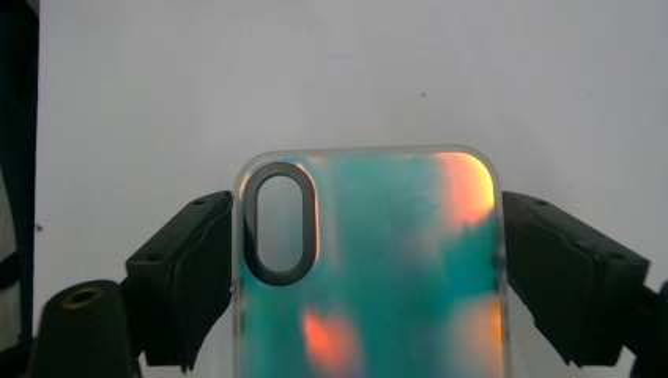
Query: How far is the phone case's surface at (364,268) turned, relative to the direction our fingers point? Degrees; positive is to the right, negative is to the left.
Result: 2
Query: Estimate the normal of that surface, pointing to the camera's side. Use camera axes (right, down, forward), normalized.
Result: x=0.04, y=-0.12, z=-0.99
